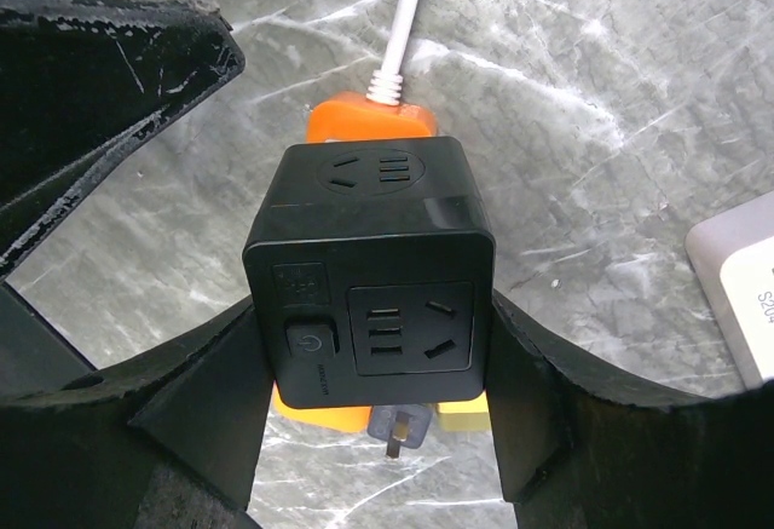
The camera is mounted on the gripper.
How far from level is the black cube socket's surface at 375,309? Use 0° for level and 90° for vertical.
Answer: 11 degrees
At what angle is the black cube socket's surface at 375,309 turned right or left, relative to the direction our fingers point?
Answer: 2 degrees right
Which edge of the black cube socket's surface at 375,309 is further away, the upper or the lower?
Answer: Lower
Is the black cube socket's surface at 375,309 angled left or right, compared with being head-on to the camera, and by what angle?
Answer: 1 degree left
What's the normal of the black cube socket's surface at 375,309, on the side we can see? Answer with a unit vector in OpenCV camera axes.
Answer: (0.00, 0.55, -0.84)
